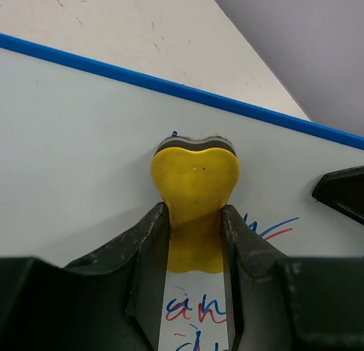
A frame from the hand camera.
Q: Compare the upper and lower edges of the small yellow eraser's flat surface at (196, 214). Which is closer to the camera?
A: the upper edge
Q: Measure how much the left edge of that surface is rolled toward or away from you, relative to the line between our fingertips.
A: 4° toward me
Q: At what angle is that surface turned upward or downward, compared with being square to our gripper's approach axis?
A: 25° upward
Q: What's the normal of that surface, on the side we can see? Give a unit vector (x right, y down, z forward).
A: (-0.01, 0.42, -0.91)
